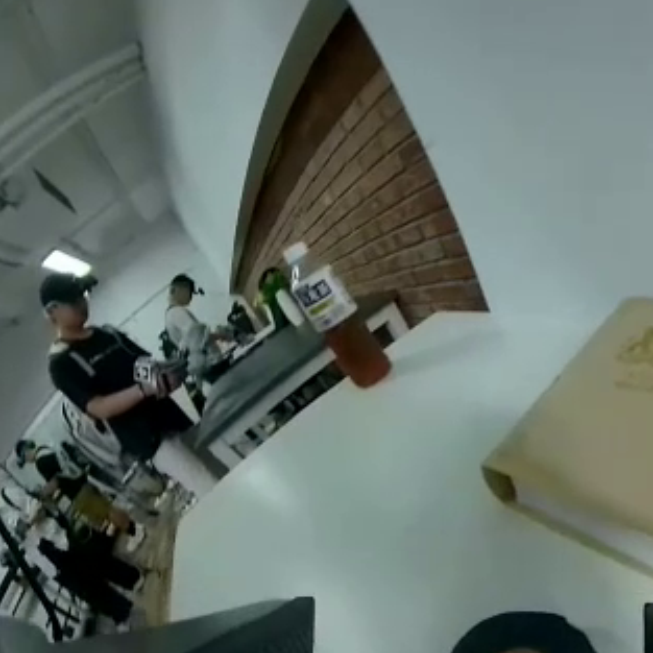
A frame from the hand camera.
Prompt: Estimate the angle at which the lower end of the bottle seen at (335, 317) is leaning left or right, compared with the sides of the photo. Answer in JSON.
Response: {"direction": "right", "degrees": 33}

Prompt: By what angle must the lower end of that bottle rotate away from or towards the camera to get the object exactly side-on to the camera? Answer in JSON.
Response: {"turn": "towards", "degrees": 7}

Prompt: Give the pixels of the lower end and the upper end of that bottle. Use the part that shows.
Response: (378, 382) and (291, 246)

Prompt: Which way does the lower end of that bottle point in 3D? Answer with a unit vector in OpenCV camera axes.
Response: (0.55, 0.83, 0.12)

